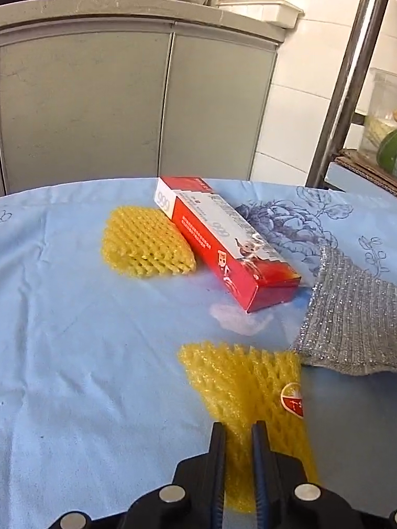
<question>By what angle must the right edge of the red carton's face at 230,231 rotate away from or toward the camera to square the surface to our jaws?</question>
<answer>turn it toward the camera by 18 degrees</answer>
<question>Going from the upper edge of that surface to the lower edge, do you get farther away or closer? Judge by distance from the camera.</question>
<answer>closer</answer>
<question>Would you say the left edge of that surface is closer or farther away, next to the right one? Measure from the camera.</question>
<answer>closer</answer>
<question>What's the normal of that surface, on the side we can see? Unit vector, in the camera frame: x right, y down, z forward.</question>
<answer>x=0.24, y=-0.76, z=-0.60</answer>
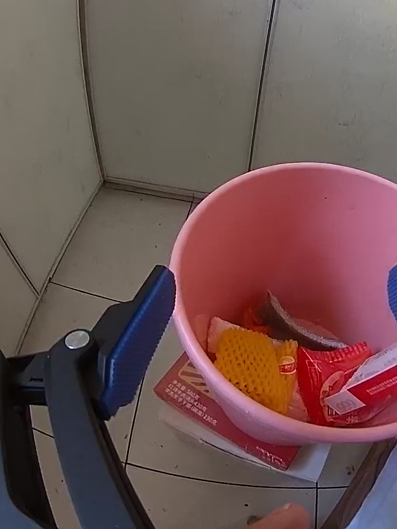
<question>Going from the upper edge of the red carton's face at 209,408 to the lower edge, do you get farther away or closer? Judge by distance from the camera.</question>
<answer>closer</answer>
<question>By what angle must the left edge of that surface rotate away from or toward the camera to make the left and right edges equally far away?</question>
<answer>turn it toward the camera by 2 degrees</answer>
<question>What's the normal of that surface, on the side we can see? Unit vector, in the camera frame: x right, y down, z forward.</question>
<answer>x=-0.03, y=-0.56, z=-0.83</answer>
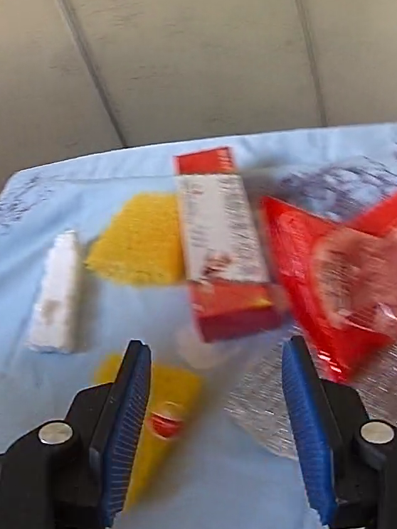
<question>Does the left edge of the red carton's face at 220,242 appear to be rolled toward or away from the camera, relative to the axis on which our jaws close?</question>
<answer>away from the camera</answer>
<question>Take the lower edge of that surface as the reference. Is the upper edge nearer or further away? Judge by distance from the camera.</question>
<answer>further away</answer>
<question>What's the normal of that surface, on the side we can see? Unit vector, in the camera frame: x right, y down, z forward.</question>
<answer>x=-0.17, y=-0.63, z=-0.76</answer>
